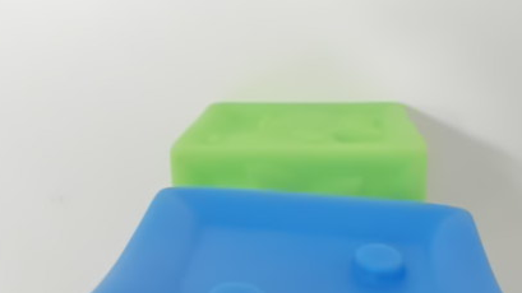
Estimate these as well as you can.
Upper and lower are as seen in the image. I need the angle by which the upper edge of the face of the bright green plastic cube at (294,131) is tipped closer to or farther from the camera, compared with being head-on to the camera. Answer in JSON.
{"direction": "farther", "degrees": 76}
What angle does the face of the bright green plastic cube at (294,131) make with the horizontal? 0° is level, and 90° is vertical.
88°.
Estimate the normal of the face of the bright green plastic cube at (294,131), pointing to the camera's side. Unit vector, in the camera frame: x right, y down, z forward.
[-0.01, -0.96, -0.26]
